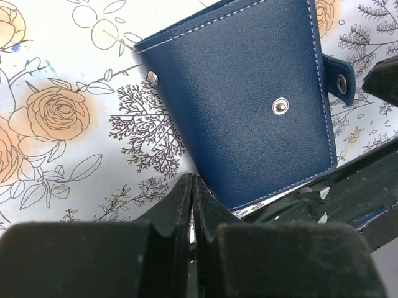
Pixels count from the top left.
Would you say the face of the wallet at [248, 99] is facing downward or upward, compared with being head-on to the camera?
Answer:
Down.
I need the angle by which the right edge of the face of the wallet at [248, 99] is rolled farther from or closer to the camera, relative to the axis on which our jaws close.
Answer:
Farther by 8°.
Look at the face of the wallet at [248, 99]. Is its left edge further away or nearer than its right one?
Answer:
Nearer.
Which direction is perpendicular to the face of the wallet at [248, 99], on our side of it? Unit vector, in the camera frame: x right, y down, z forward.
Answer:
[0.16, 0.38, -0.91]
